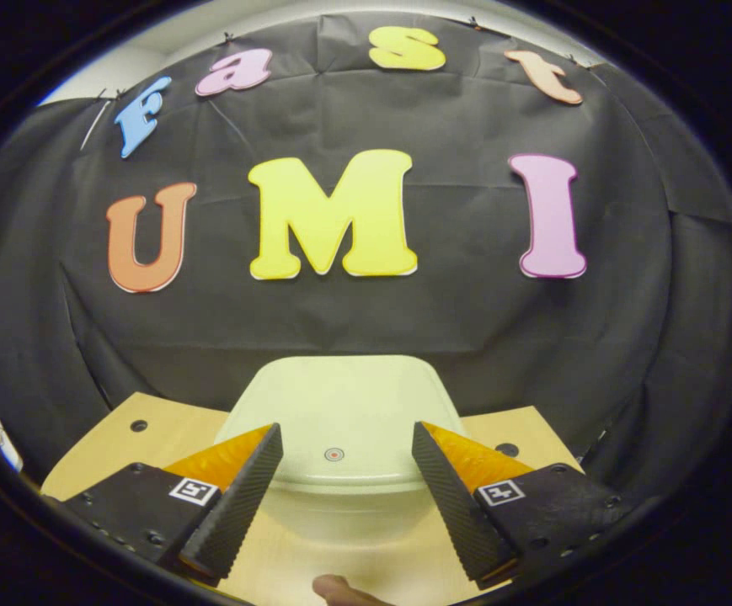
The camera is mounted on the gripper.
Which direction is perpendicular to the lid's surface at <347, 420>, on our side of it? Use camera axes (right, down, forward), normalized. [-0.02, -0.95, -0.30]
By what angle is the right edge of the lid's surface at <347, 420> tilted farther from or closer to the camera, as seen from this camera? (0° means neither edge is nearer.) 4 degrees closer to the camera.
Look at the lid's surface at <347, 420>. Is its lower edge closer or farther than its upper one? Closer.
